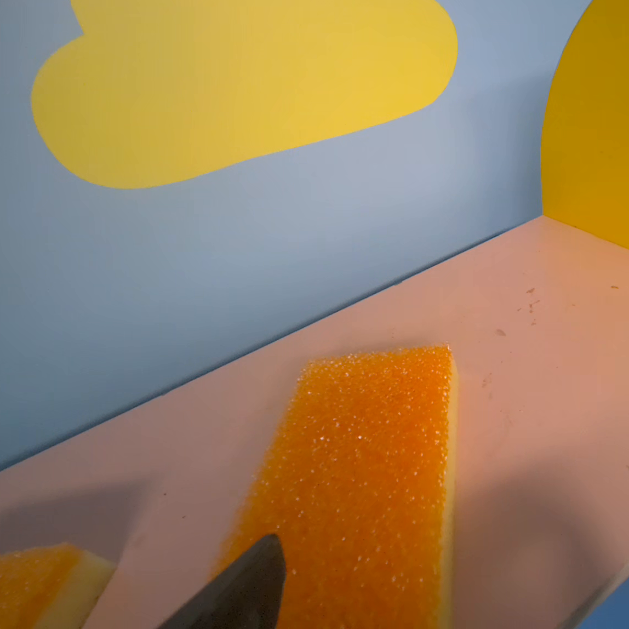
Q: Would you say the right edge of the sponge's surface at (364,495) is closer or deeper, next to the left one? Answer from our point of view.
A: Closer
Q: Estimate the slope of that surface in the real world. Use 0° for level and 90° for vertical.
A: 0°
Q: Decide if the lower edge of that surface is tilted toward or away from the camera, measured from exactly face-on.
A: Toward
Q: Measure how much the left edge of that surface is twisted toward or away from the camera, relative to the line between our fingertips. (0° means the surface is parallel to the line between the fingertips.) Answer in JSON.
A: {"direction": "away", "degrees": 9}
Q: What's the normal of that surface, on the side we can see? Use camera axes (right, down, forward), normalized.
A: x=-0.38, y=-0.78, z=-0.50
